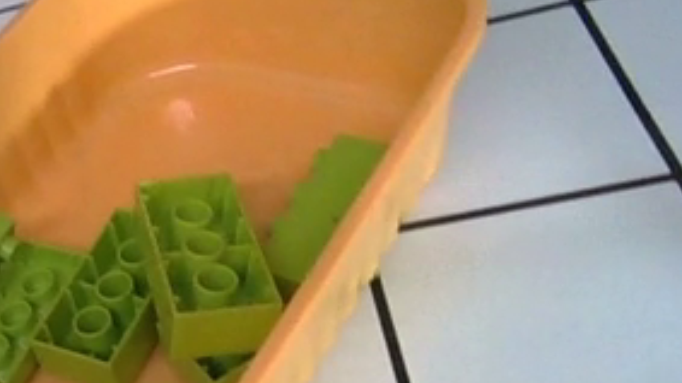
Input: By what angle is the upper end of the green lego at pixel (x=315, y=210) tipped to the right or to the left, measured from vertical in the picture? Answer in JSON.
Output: {"direction": "right", "degrees": 32}
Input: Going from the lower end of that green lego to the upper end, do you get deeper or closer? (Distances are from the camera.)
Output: Deeper
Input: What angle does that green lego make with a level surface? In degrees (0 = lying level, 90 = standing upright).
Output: 0 degrees
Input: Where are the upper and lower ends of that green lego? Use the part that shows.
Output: (x=364, y=132) and (x=269, y=284)
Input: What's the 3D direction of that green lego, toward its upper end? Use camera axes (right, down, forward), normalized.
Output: x=0.39, y=-0.67, z=0.63
